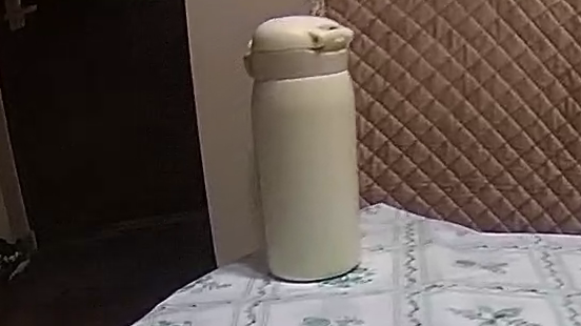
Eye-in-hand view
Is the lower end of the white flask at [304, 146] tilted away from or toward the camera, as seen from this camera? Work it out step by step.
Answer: Ends: lower [314, 280]; upper [296, 15]
Axis, upper to lower (right, down, forward): [0.10, 0.96, 0.25]
Result: away from the camera
